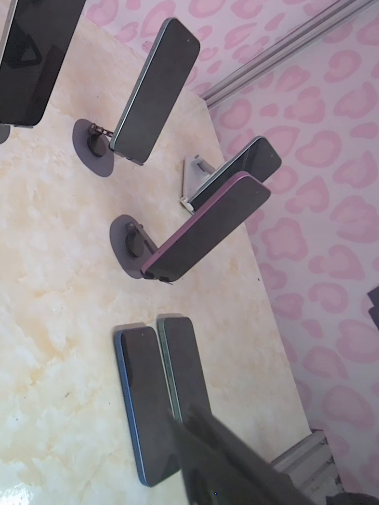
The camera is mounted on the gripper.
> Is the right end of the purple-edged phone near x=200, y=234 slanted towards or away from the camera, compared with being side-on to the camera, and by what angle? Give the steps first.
Ends: right x=259, y=181; left x=149, y=280
Axis, left to right (right, down, forward): (0.72, -0.68, -0.14)
Result: Towards by 5 degrees.
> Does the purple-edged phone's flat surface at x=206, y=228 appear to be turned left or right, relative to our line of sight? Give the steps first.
Normal (right, down, forward): (0.42, 0.59, -0.69)
Result: Right.
